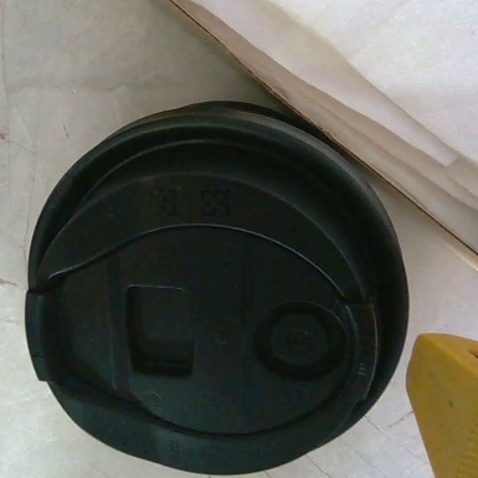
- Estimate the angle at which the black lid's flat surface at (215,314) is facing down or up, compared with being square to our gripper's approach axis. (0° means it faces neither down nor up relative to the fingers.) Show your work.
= Normal (right, down, forward): [-0.01, 0.31, -0.95]
Fingers: [-0.08, -0.54, 0.84]
Result: up by 15°
